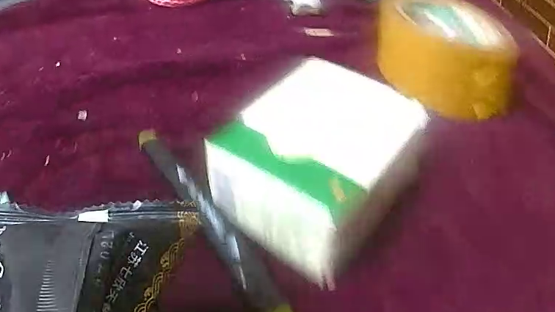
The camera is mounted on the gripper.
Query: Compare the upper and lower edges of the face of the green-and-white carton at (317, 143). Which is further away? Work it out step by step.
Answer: Normal (right, down, forward): (0.02, -0.75, -0.66)
Result: upper
